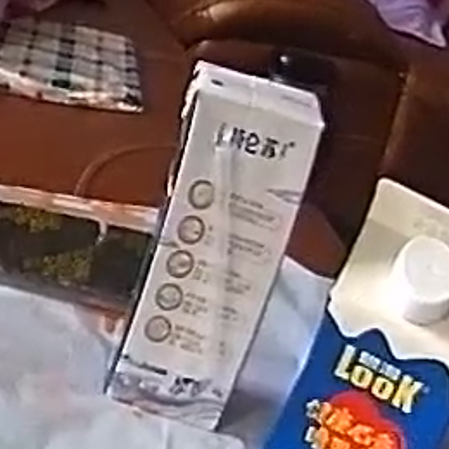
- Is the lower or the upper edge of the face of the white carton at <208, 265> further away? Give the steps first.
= Normal (right, down, forward): (0.00, 0.38, -0.93)
Result: the lower edge
